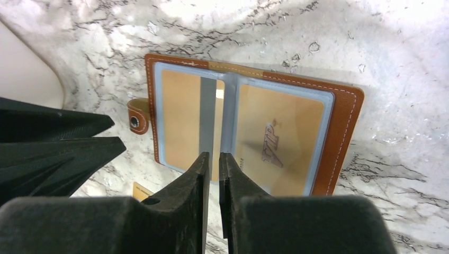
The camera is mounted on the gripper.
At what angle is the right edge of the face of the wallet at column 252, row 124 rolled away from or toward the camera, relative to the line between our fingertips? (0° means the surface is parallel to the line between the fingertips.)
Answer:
Toward by 25 degrees.
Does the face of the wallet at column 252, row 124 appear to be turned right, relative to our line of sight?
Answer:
Nope.
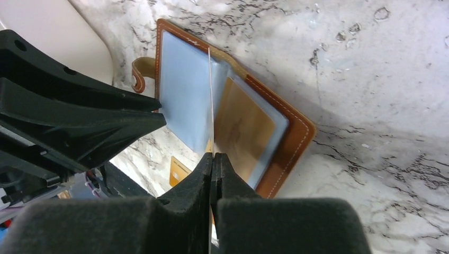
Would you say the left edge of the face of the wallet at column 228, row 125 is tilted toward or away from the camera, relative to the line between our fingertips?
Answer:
Away.
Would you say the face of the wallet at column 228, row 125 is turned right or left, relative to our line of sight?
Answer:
Left.
